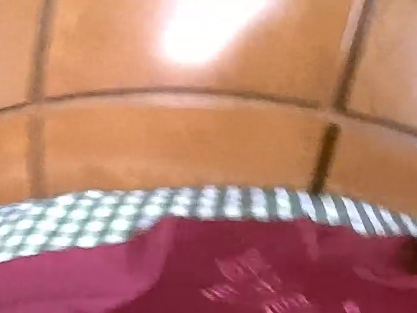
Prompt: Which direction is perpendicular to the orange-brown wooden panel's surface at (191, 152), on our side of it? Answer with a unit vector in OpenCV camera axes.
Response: x=-0.08, y=0.17, z=-0.98

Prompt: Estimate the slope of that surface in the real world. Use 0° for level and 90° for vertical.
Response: 87°

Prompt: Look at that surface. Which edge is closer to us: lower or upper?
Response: Upper

